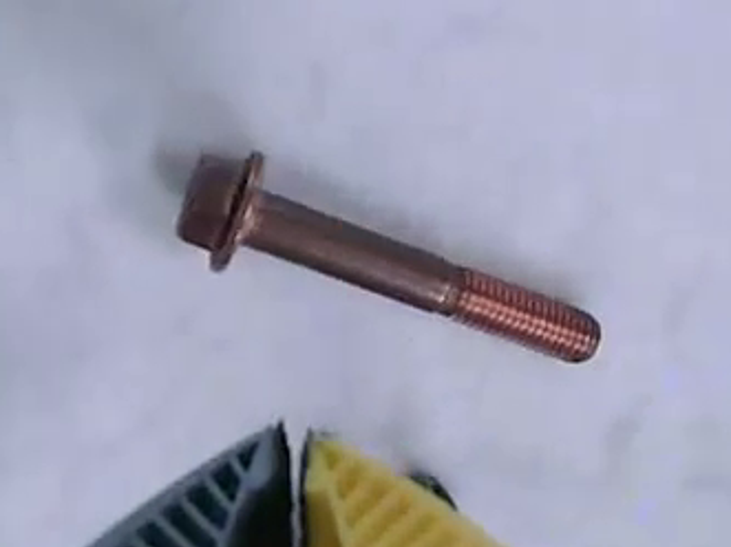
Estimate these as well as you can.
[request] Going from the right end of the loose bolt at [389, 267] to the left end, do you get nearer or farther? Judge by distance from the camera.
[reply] Nearer
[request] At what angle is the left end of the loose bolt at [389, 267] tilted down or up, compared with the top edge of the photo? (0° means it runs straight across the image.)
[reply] Up by 20 deg
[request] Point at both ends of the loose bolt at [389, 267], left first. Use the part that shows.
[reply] [183, 192] and [599, 344]
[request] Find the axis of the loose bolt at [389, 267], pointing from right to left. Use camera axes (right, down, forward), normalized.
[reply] x=-0.92, y=-0.33, z=-0.20
